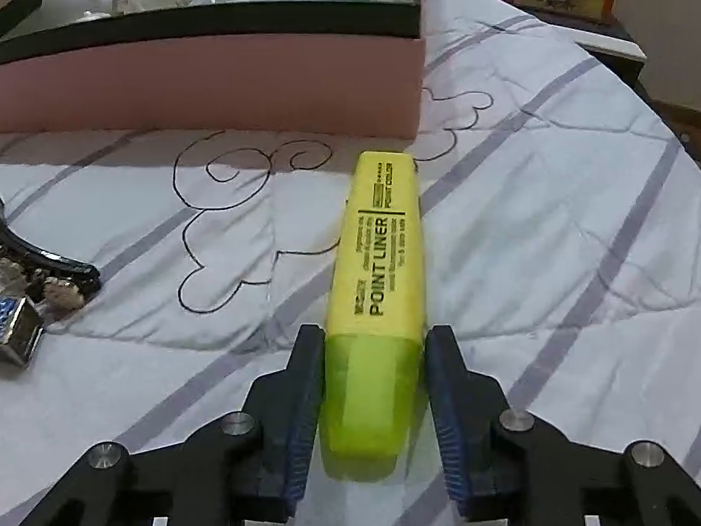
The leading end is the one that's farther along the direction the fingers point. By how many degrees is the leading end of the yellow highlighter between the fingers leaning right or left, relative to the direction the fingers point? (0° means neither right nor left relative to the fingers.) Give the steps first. Ends: upper 385,152; lower 364,459
Axis, lower to upper (right, down, forward): (0.09, -0.79, 0.60)
Fingers: (0.04, -0.33, 0.94)
Result: 4 deg right
